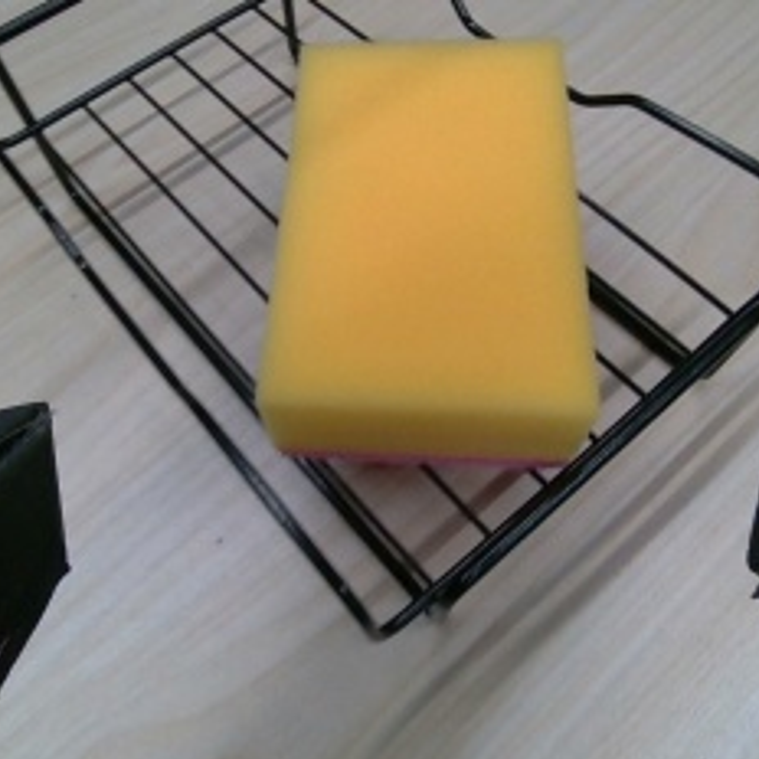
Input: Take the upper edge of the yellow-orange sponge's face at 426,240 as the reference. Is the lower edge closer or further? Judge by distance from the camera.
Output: Closer.
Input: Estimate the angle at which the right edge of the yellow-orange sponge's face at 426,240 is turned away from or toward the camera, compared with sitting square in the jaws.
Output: Toward by 4°.
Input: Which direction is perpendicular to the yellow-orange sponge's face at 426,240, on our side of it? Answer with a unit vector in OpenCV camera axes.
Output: [-0.02, -0.45, -0.89]
